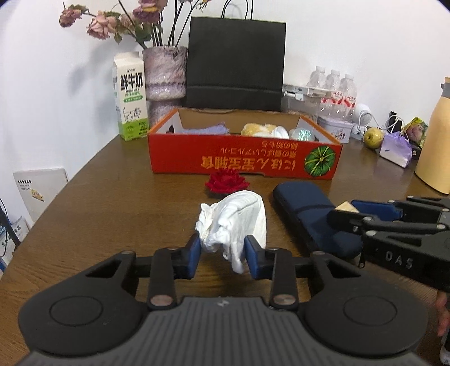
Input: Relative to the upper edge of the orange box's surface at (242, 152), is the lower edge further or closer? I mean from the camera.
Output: further
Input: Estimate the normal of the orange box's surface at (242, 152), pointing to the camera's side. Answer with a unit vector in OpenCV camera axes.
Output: (0.00, 0.54, -0.84)
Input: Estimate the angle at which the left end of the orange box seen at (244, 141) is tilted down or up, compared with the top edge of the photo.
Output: up by 6°
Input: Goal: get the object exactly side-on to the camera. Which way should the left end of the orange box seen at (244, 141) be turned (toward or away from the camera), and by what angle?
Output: turn it toward the camera by 6°
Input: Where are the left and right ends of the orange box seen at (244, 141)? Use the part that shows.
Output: (147, 135) and (341, 154)
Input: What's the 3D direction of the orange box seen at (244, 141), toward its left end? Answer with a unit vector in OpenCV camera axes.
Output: (-0.98, -0.12, 0.16)
